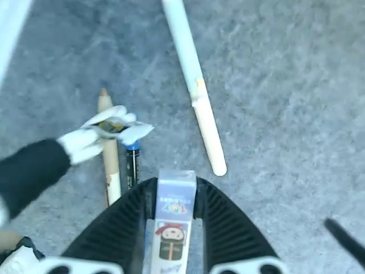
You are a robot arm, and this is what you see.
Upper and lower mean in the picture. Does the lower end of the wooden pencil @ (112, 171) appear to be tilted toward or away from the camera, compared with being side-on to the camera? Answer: away
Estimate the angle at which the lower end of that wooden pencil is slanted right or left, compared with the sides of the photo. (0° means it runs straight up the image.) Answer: 5° right
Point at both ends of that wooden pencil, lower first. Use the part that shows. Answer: (114, 204) and (109, 139)
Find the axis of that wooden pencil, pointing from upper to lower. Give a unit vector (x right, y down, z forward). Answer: x=-0.03, y=0.91, z=0.41
